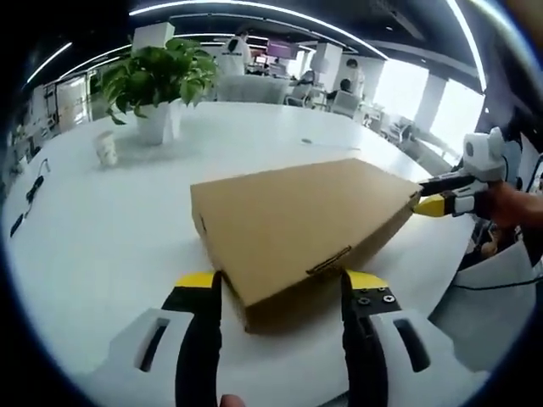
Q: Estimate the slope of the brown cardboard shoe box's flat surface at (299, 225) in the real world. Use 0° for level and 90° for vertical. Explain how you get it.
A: Normal (right, down, forward): (0.07, -0.79, -0.61)
Up: (0.15, -0.73, -0.67)
Result: 6°.
